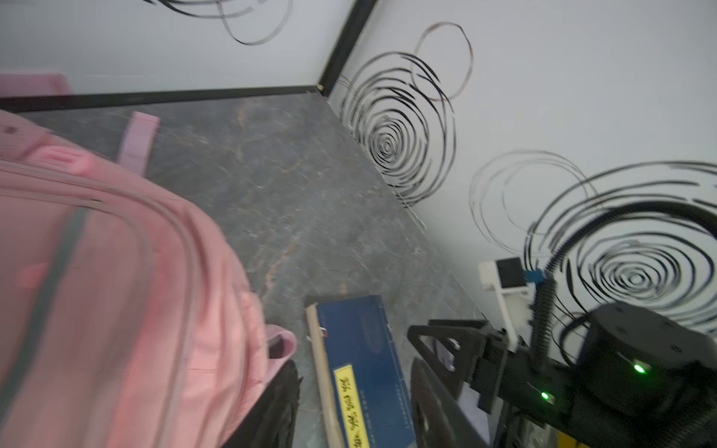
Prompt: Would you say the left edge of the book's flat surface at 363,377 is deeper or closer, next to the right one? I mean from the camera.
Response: Closer

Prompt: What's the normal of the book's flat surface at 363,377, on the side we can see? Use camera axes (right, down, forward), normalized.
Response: (0.60, -0.48, -0.64)

